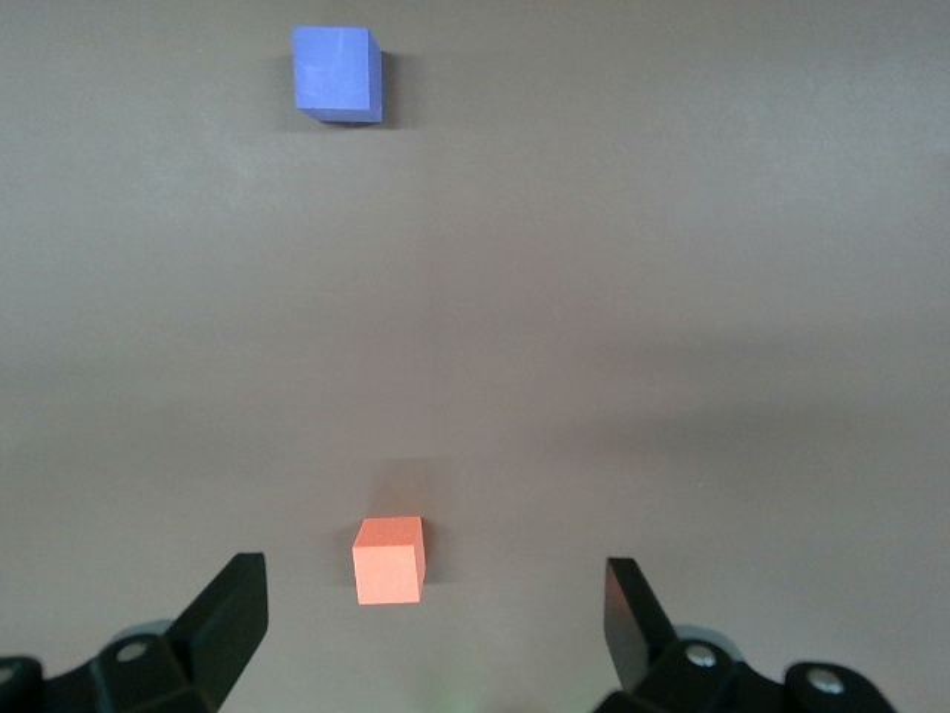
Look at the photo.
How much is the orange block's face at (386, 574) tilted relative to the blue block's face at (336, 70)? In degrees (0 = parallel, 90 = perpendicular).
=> 3°
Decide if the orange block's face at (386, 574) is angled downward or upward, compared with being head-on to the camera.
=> down
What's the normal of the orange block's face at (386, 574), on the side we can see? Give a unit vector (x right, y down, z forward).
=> x=-0.01, y=0.18, z=-0.98
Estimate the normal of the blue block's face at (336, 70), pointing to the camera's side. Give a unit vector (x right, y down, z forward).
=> x=-0.02, y=0.24, z=-0.97
